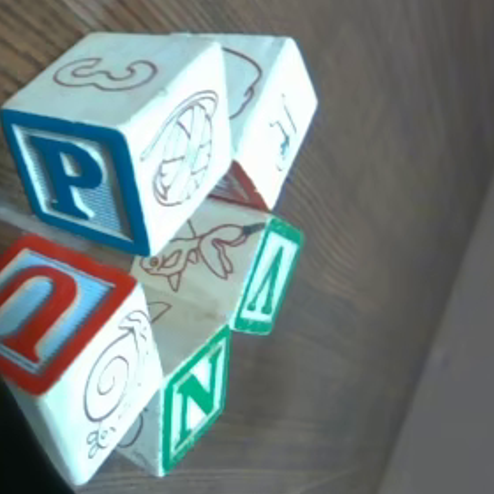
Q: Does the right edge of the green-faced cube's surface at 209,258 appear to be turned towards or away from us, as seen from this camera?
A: towards us
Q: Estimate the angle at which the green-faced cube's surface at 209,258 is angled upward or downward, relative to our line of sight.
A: upward by 9 degrees
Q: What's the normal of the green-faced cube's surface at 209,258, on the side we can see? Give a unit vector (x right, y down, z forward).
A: (-0.31, -0.15, -0.94)
